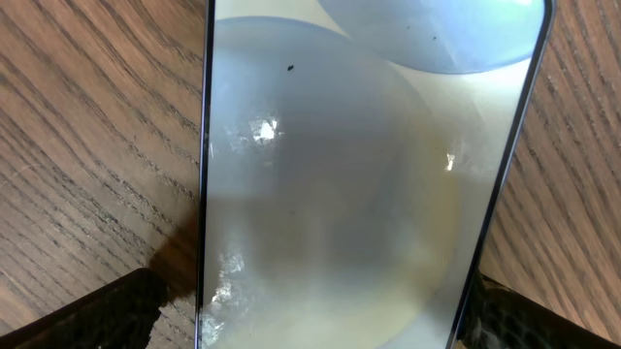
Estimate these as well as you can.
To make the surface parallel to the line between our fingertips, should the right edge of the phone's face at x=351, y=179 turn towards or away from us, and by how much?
Turn it 1 degree away from us
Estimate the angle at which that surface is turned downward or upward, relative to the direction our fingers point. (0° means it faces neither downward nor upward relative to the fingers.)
12 degrees up
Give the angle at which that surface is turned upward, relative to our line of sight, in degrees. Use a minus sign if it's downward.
-15
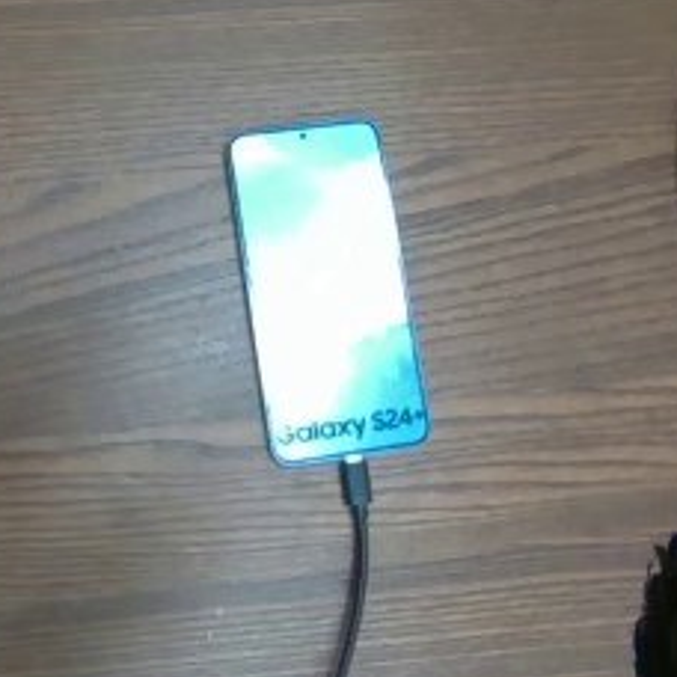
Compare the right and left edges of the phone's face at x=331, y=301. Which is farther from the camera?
Right
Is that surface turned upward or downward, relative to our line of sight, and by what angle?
7 degrees up
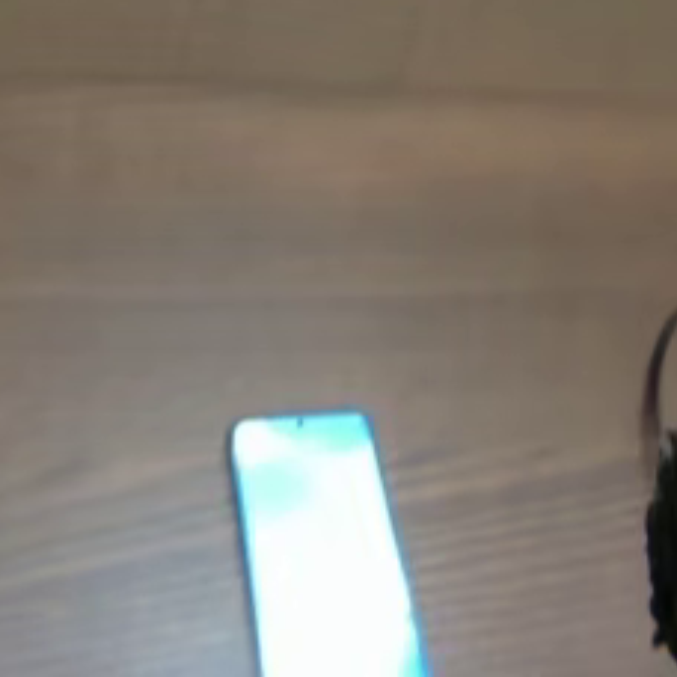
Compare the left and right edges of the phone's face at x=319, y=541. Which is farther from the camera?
Right
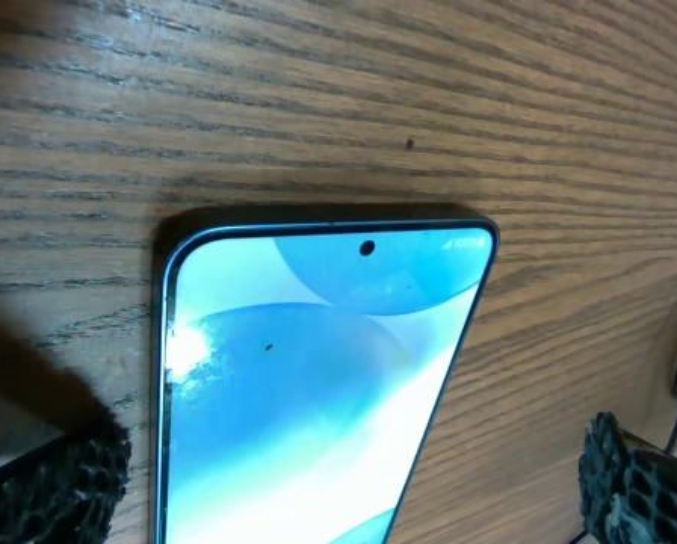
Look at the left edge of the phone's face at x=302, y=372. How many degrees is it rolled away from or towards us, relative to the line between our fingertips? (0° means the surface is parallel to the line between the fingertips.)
29 degrees towards
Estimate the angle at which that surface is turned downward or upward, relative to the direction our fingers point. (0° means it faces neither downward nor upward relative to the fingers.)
9 degrees down
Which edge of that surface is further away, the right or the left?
Right
